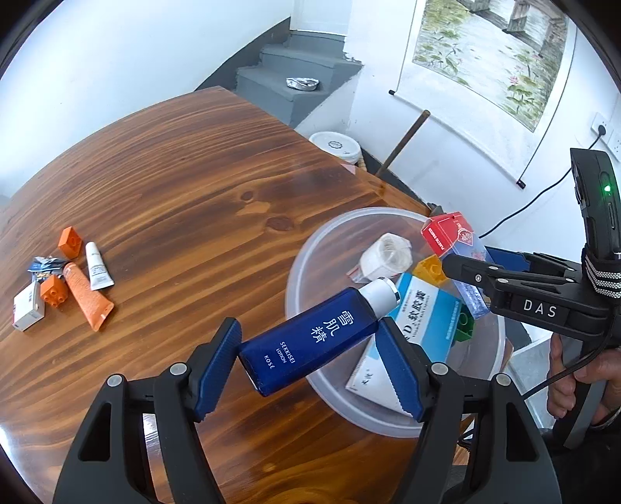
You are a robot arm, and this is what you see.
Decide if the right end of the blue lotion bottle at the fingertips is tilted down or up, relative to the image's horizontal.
up

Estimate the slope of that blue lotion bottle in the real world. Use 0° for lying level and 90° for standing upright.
3°

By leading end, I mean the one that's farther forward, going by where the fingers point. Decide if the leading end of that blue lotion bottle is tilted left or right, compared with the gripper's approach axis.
right

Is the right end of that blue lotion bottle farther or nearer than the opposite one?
farther

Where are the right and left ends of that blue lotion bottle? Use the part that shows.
(395, 286) and (248, 375)

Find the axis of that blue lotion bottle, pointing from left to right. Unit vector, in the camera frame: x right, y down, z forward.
(0.84, -0.42, 0.34)

